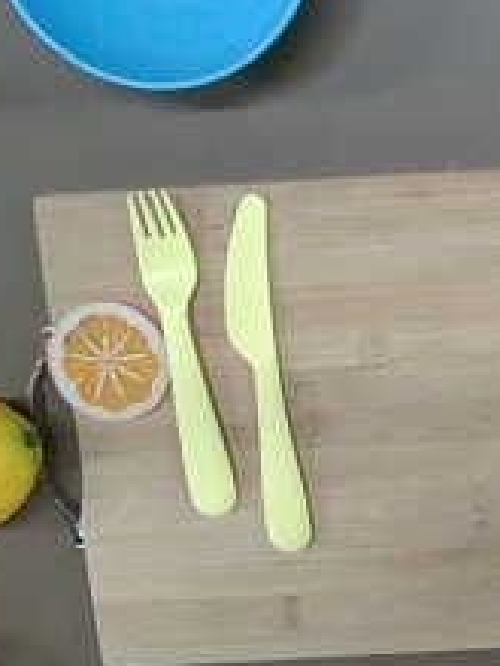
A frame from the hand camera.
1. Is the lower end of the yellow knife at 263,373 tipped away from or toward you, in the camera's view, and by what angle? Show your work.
Ends: lower 294,550; upper 233,196
Axis, upper to lower (right, down, forward): (0.16, 0.98, 0.14)
Result: Away by 10°
